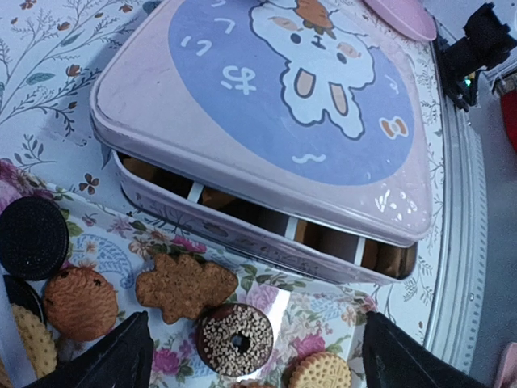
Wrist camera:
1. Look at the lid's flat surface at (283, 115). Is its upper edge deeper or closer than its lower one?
deeper
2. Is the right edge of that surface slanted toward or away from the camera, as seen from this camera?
away
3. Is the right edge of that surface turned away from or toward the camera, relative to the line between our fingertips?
away
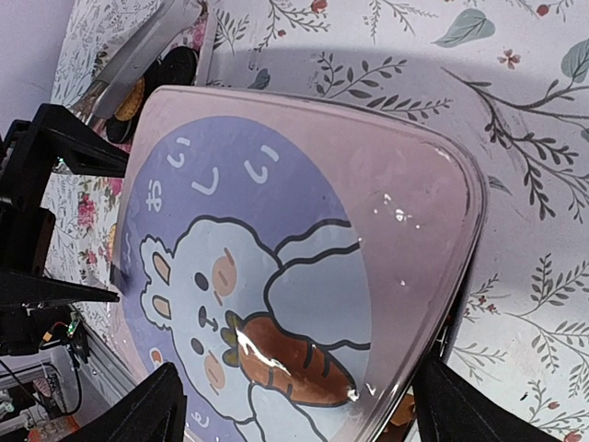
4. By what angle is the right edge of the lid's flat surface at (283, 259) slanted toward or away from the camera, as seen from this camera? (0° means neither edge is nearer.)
34° toward
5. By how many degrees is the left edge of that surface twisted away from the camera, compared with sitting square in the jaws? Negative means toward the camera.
32
